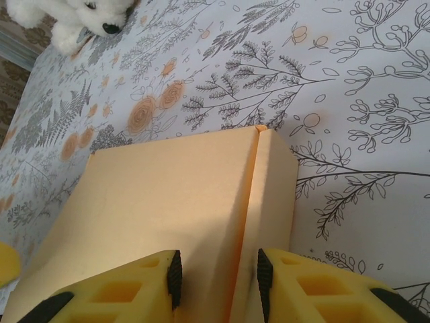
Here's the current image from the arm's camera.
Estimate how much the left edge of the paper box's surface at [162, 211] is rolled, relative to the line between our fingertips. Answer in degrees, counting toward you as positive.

-31

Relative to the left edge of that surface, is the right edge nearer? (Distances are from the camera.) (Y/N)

Y

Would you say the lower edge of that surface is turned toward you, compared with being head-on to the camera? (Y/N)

Y

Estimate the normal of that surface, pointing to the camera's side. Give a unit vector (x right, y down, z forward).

x=-0.53, y=-0.48, z=-0.70

